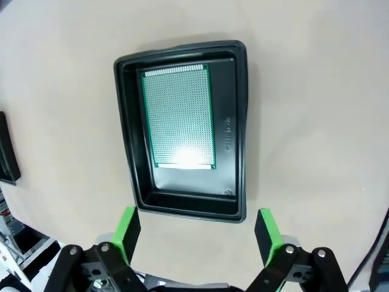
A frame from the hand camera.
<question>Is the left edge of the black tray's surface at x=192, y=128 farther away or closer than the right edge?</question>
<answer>Farther away.</answer>
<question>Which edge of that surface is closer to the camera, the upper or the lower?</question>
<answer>Upper.</answer>
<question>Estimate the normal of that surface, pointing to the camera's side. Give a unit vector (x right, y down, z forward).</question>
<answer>[-0.27, 0.32, -0.91]</answer>
